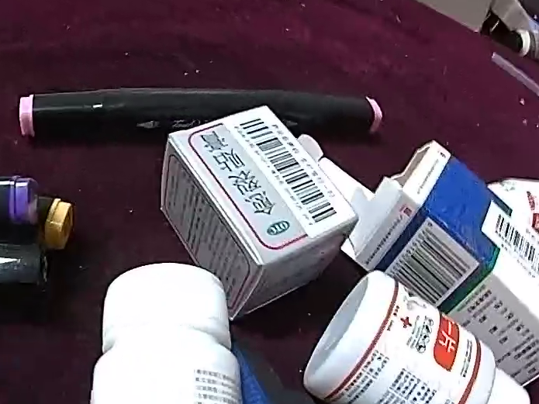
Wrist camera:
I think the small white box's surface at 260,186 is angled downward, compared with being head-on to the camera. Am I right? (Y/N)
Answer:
N
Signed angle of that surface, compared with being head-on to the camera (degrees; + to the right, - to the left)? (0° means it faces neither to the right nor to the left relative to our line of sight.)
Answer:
18
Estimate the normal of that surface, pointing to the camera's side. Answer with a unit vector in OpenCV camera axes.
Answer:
[0.25, -0.59, -0.76]
